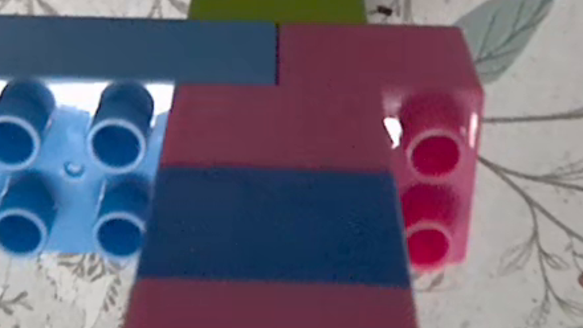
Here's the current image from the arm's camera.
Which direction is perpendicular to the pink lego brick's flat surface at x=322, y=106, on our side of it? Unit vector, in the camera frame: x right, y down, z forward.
x=0.04, y=-0.80, z=-0.59
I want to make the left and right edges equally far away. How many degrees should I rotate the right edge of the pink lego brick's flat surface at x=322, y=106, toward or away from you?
Turn it 6 deg toward me
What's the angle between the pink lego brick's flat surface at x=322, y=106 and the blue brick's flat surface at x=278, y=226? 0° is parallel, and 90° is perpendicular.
1 deg
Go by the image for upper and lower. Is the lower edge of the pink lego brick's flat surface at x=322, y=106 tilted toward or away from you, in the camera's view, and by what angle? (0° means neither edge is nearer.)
57 deg toward
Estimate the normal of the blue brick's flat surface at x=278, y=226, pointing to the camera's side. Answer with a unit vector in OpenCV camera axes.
x=0.05, y=-0.81, z=-0.58
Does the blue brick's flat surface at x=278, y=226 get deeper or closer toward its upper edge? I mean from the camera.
Deeper
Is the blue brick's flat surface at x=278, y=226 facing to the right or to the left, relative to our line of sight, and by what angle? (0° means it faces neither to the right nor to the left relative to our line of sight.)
4 deg right
